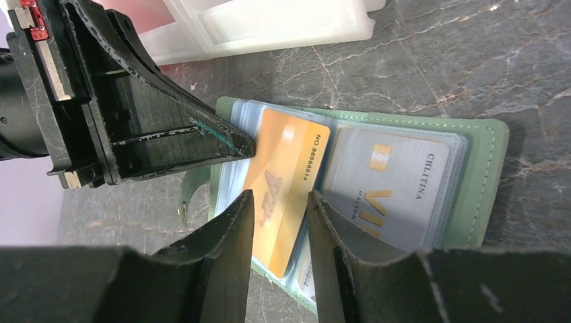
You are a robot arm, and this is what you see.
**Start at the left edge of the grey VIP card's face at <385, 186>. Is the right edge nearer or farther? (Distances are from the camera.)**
Nearer.

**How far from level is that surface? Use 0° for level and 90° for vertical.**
3 degrees.

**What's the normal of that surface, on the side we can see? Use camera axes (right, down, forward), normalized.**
(-0.65, -0.10, -0.75)

